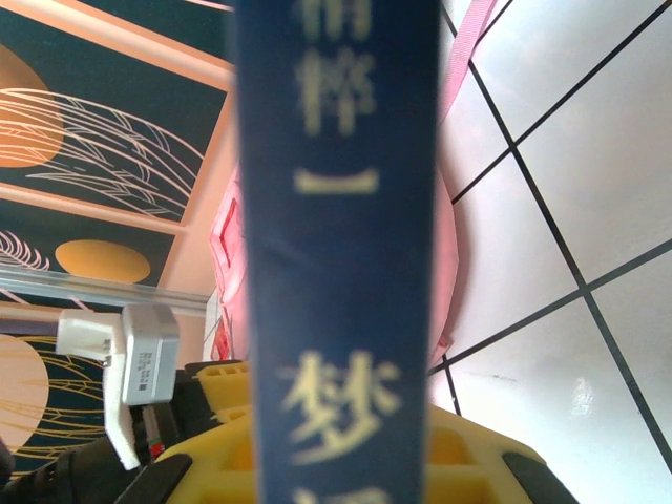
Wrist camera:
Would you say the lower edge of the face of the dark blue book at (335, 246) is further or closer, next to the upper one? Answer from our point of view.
Further
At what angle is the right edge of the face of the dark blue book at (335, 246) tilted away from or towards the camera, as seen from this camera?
Away by 1 degree
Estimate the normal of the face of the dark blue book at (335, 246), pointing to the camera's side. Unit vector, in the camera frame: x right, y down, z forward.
x=0.01, y=0.16, z=-0.99
